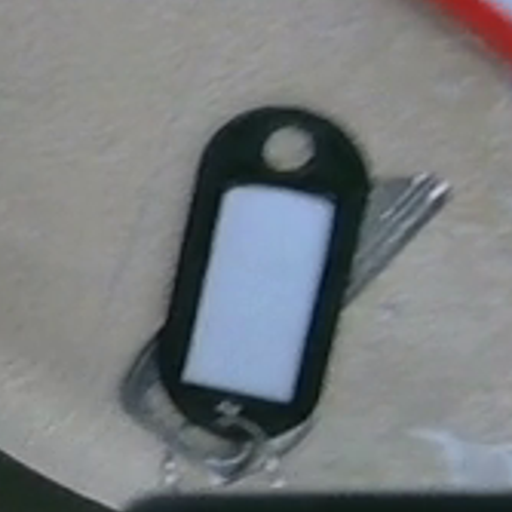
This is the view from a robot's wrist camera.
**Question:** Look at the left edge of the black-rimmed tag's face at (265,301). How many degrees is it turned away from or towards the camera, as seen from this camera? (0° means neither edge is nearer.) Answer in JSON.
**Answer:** {"direction": "towards", "degrees": 8}

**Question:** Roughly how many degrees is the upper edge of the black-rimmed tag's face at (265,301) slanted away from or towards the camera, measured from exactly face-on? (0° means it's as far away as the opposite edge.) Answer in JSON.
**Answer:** {"direction": "towards", "degrees": 14}

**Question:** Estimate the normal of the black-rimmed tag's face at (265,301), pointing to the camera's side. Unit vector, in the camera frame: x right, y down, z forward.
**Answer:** [0.13, 0.20, -0.97]

